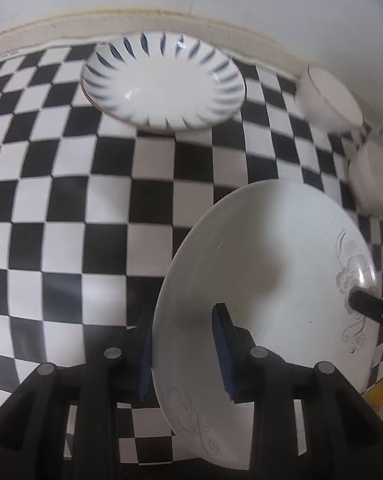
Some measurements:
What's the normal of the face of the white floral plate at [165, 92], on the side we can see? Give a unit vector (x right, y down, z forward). (0.26, -0.14, -0.96)
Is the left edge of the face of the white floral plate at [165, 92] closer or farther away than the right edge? Closer
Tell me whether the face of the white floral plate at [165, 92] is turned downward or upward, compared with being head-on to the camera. Up
